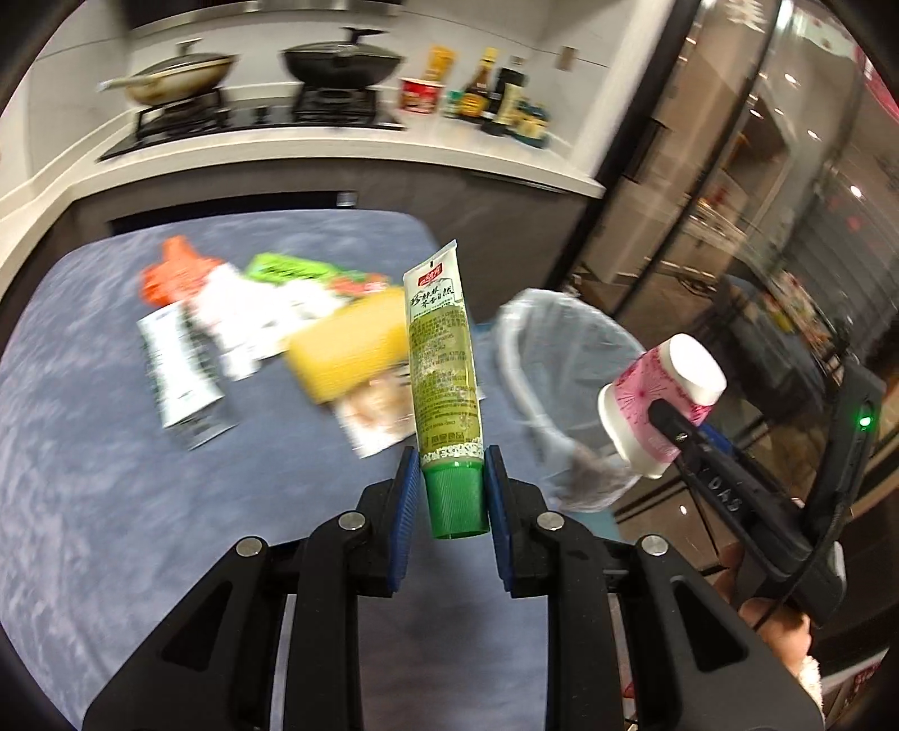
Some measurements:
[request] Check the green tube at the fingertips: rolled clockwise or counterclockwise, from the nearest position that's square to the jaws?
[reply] CCW
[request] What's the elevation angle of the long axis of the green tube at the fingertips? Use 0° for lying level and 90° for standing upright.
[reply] 11°
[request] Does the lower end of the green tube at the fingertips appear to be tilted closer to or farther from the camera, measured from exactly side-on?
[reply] closer
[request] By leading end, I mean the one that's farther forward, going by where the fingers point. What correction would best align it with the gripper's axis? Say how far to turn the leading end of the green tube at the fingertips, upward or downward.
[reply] turn it down by 48°
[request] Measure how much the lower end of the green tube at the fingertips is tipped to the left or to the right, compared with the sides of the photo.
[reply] right by 7°
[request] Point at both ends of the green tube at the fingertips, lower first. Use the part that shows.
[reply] <463, 538> and <427, 243>
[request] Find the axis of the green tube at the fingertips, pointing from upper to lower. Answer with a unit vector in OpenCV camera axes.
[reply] [0.12, 0.89, -0.44]
